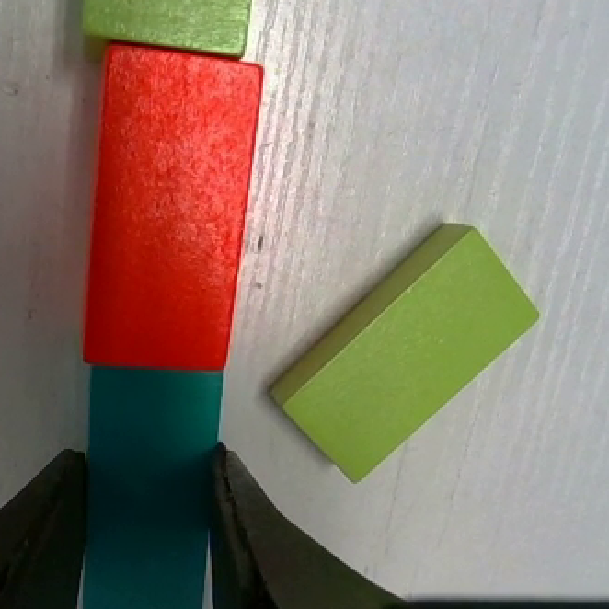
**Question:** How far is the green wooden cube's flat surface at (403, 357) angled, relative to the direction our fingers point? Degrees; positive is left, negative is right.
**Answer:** -6

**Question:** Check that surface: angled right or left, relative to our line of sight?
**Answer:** Right

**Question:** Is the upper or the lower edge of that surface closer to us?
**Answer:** The upper edge

